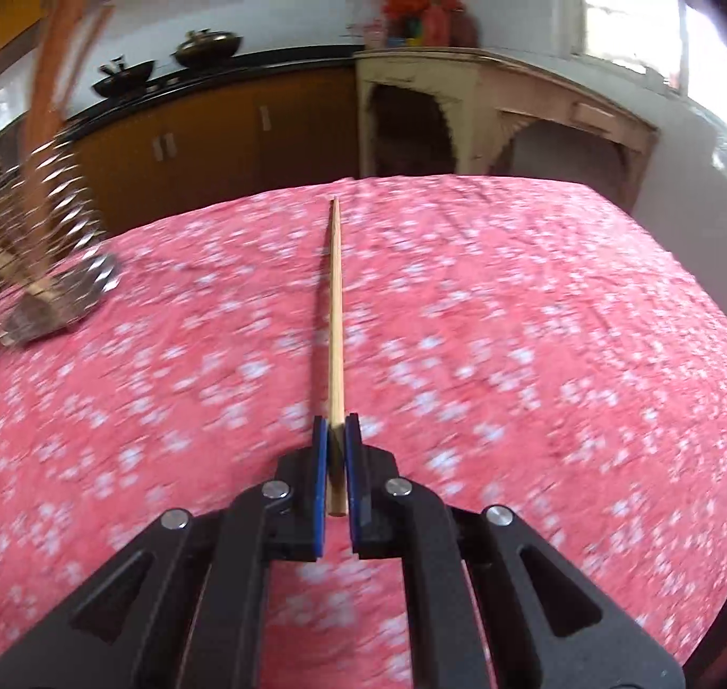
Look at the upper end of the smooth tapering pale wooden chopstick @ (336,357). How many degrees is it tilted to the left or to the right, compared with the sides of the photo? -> 0 degrees
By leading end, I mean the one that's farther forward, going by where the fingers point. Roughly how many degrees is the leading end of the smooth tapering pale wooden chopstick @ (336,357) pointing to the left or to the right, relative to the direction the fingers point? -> 0 degrees
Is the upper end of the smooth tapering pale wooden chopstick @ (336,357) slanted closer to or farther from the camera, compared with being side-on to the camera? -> farther from the camera
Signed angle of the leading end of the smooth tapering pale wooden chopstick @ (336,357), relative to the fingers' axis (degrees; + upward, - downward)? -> 34
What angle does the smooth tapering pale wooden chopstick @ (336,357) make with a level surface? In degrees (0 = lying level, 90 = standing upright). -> 1 degree
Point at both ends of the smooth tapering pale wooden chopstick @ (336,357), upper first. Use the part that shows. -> (335,198) and (337,516)
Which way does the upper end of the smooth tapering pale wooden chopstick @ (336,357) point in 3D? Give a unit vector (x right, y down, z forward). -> (-0.06, -0.75, 0.66)
